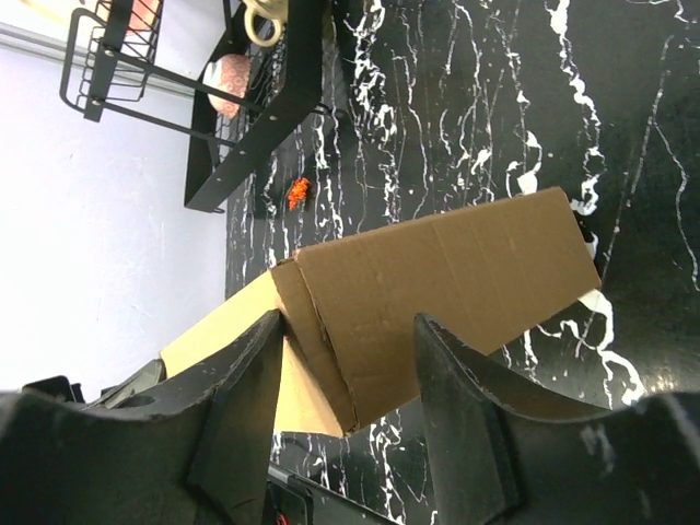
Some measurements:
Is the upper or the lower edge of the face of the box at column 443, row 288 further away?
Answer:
upper
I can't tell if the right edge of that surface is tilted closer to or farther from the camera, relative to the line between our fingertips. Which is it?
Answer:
farther
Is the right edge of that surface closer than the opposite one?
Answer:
no
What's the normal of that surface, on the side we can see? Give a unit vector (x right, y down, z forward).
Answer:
(0.52, -0.25, -0.82)
